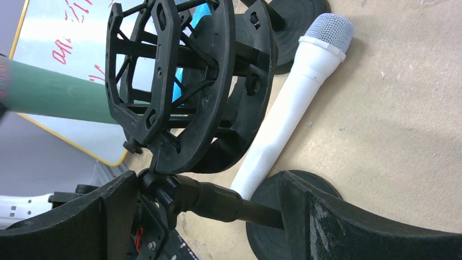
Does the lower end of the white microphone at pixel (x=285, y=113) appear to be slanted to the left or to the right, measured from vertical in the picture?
left
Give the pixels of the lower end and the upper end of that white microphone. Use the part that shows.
(x=239, y=196) and (x=340, y=16)
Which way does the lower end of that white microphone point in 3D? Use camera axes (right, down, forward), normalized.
(-0.43, 0.87, 0.23)
